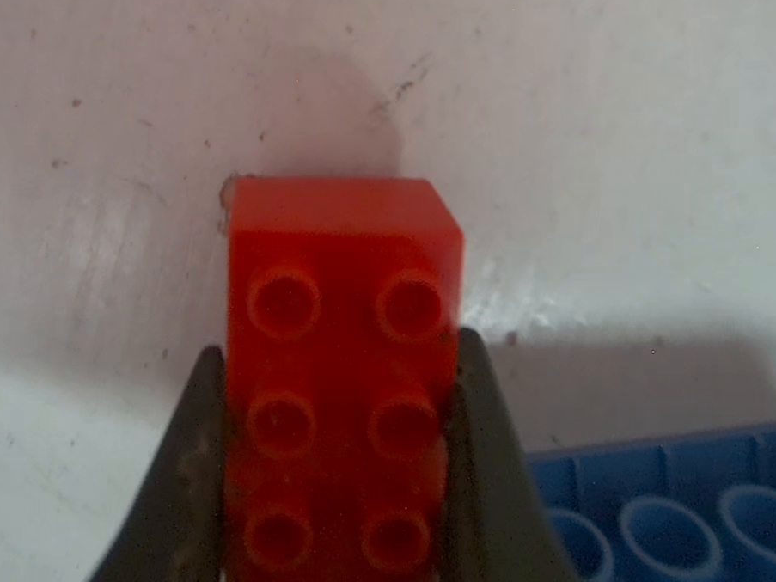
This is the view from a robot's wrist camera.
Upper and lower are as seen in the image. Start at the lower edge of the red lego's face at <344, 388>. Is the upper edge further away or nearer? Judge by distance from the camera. nearer
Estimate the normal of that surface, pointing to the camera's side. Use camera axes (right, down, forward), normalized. [0.16, 0.37, -0.92]
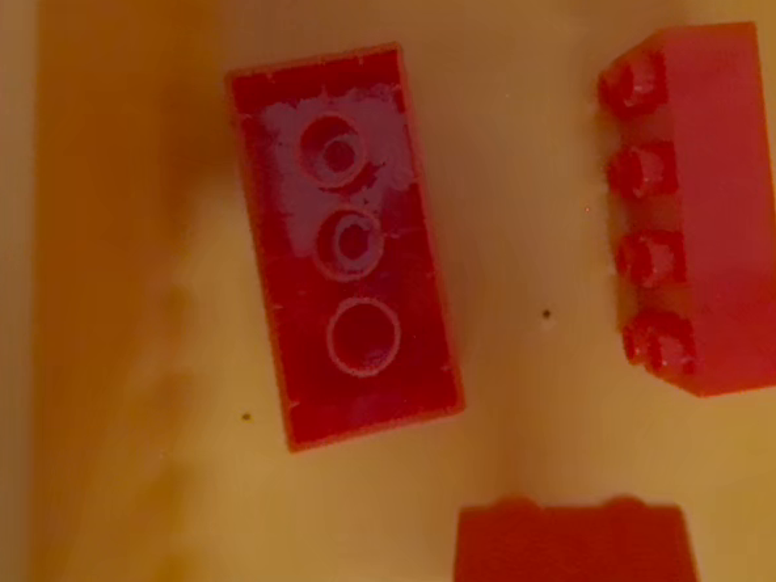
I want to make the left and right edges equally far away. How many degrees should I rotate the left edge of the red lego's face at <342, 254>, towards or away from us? turn it 4° towards us
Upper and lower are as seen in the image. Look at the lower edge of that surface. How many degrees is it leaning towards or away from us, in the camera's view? 2° away
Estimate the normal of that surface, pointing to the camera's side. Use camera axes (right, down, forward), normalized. [-0.02, 0.08, -1.00]
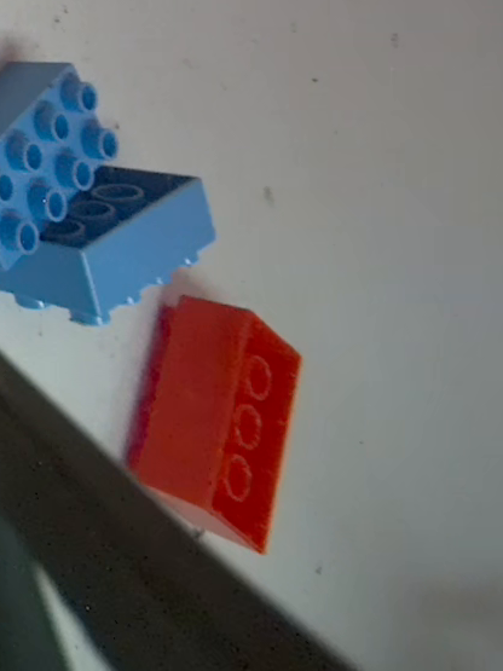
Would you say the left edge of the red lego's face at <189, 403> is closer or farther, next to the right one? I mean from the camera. farther
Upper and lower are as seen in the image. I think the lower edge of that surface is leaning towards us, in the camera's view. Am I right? yes
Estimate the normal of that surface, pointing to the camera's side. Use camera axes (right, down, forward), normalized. [-0.35, -0.36, -0.87]
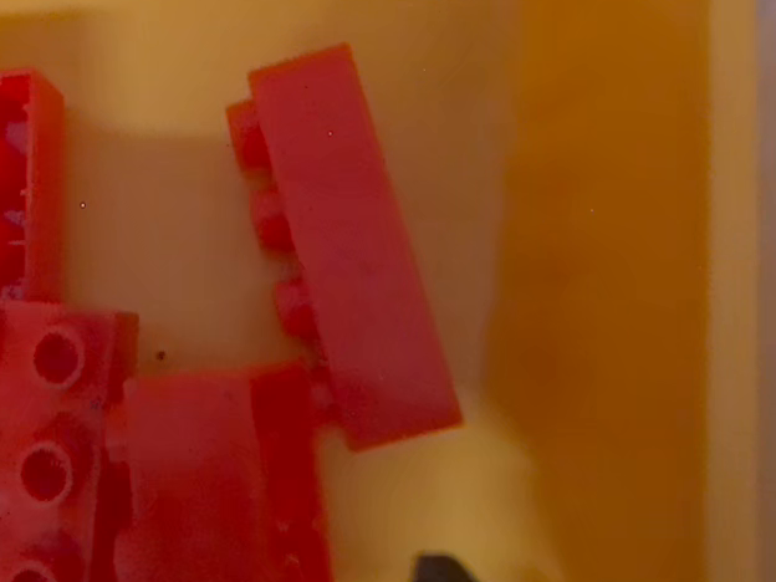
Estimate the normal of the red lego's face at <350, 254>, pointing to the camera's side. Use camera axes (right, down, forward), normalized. [0.10, -0.03, -0.99]
